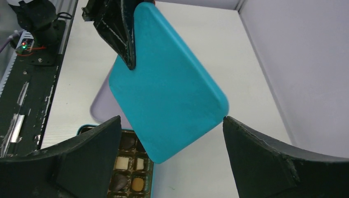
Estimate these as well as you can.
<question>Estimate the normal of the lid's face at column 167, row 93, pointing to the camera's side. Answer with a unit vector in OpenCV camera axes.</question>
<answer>x=-0.66, y=0.23, z=-0.71</answer>
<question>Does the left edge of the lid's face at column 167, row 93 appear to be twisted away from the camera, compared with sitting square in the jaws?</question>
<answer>yes</answer>
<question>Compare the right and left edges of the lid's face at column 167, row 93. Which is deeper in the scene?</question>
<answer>the left edge</answer>
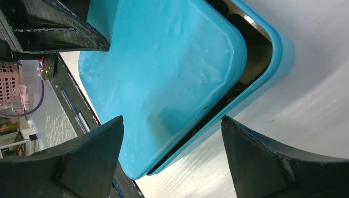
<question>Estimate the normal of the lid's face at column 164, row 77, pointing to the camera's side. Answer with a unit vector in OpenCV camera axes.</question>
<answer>x=-0.68, y=0.07, z=-0.73</answer>
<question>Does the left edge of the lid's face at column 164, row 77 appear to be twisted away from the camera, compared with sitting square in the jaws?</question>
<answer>yes</answer>
